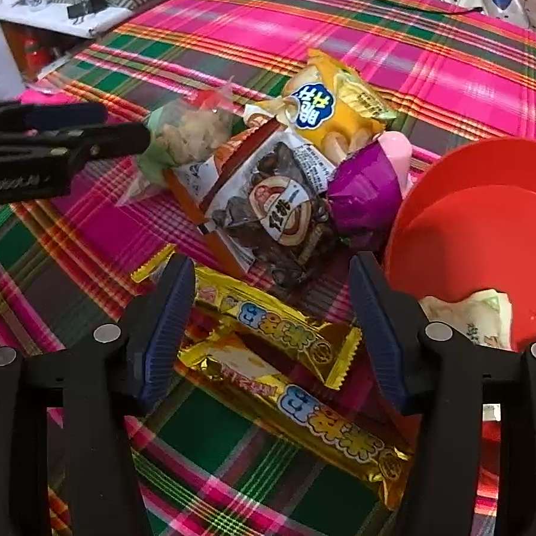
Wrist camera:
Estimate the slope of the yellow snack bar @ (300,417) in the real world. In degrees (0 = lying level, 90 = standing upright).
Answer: 2 degrees
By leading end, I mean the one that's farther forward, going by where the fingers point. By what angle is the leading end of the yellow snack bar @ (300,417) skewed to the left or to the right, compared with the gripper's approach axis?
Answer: Left by 53 degrees
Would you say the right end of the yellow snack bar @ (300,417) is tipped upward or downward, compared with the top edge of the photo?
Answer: Down
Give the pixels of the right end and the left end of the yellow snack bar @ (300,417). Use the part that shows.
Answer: (414,483) and (194,335)
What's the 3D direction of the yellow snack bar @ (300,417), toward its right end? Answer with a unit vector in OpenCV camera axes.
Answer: [0.77, 0.52, -0.37]
